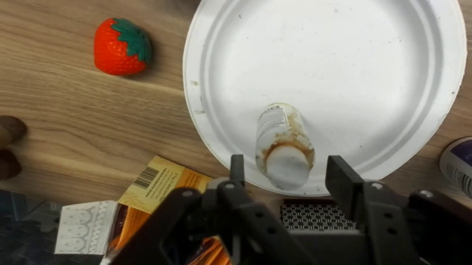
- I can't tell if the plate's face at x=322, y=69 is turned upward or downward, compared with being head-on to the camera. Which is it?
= down
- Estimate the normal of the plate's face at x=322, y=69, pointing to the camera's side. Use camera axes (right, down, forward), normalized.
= (-0.13, 0.39, -0.91)
